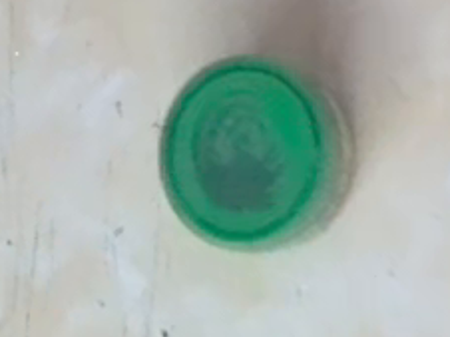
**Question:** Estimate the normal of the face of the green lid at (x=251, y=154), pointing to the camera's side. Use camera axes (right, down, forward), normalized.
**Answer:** (-0.23, -0.03, -0.97)

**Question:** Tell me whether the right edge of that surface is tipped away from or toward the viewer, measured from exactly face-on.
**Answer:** toward

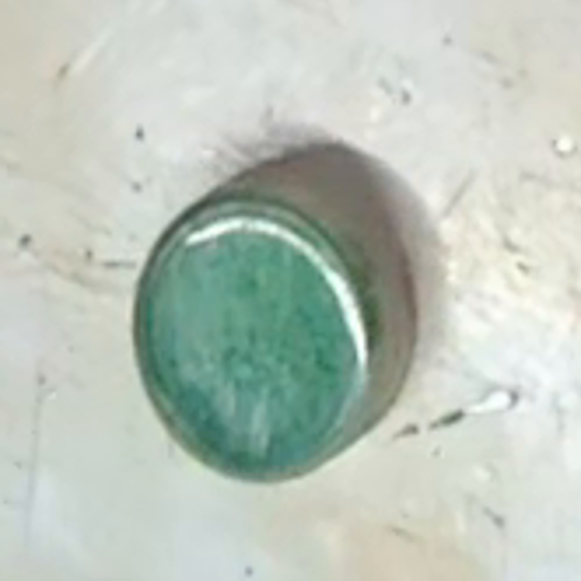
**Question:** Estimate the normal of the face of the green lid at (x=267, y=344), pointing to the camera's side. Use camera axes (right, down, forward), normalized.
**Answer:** (-0.43, 0.24, -0.87)

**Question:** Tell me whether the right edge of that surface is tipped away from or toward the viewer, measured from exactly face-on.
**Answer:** toward

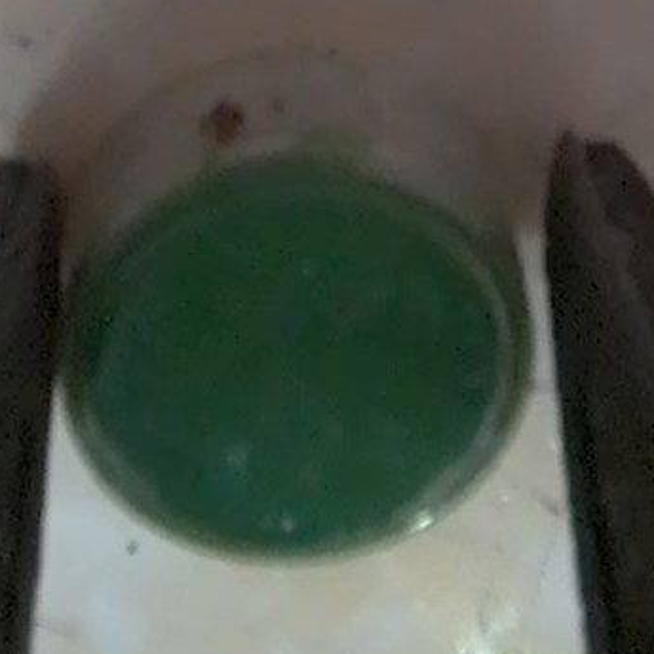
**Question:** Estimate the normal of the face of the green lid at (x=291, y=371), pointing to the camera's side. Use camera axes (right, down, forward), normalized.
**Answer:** (0.05, 0.67, -0.74)

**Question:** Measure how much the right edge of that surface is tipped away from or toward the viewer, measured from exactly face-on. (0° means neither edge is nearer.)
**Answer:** 2 deg away

